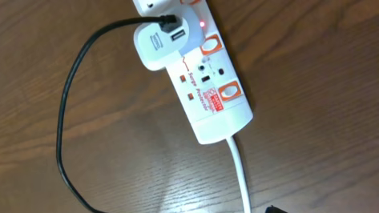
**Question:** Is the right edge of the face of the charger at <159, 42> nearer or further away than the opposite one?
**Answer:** Nearer.

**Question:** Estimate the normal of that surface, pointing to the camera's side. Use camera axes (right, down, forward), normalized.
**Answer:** x=-0.20, y=0.22, z=-0.96

